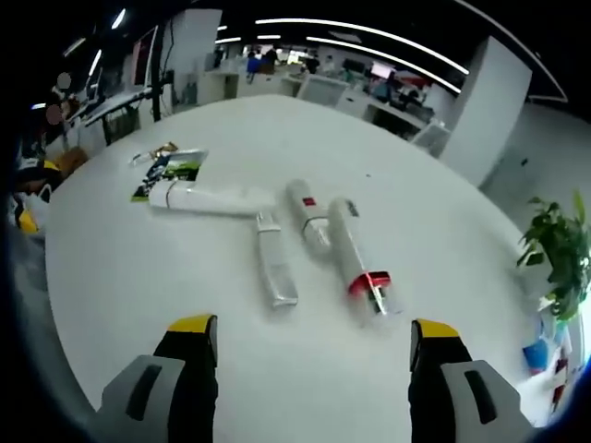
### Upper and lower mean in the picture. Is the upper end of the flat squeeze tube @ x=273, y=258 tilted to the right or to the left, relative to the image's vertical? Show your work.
Ends: upper x=264, y=208; lower x=283, y=308
Result: left

